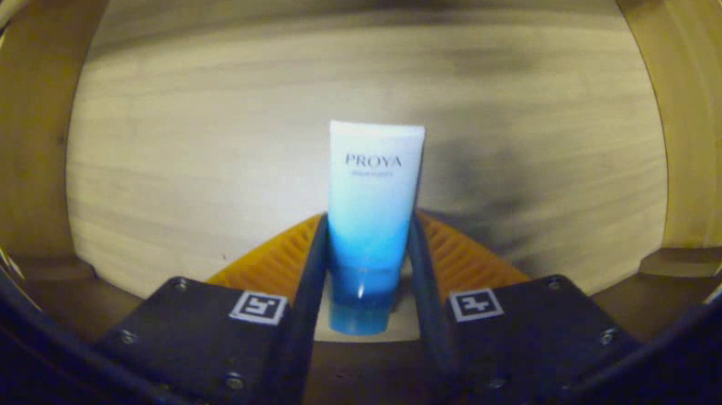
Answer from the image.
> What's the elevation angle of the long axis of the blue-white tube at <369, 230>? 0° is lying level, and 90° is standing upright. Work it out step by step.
Ends: upper <375, 123>; lower <362, 334>
Axis, lower to upper (right, down, forward): [0.05, -0.95, -0.30]
Up: [-0.06, 0.07, -1.00]
Result: 13 degrees
